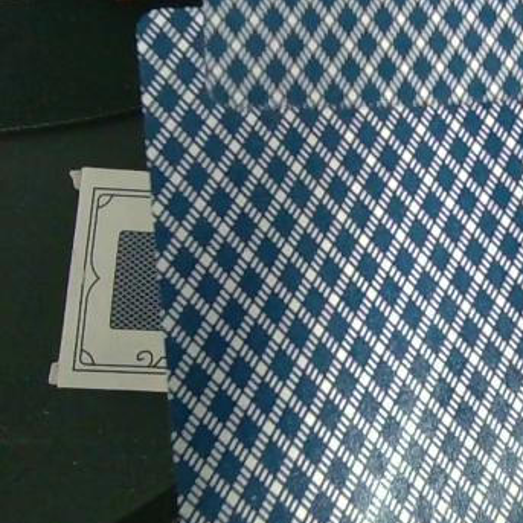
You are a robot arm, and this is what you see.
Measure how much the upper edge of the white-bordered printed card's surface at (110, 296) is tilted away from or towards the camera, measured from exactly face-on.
away by 2°

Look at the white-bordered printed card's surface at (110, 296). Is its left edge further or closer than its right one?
further

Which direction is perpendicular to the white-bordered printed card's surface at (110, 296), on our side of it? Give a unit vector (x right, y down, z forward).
x=-0.30, y=-0.08, z=-0.95

